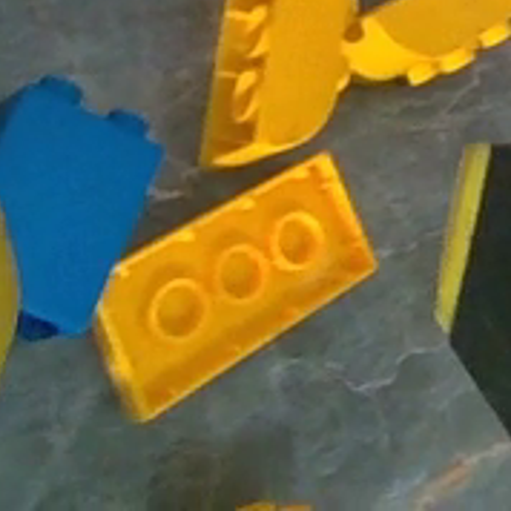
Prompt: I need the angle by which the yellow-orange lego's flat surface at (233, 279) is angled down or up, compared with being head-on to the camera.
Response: 2 deg up.

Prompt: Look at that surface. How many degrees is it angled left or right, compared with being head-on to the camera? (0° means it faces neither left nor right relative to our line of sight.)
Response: 28 deg right.

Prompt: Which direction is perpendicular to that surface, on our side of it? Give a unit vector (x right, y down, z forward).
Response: x=0.48, y=-0.04, z=-0.88

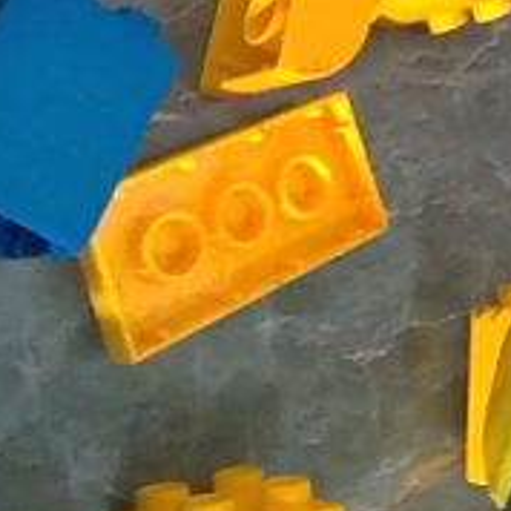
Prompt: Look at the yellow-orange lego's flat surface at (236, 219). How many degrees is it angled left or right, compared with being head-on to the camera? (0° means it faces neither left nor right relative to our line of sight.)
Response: 31 deg right.

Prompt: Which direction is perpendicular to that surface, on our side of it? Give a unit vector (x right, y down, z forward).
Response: x=0.53, y=0.00, z=-0.85

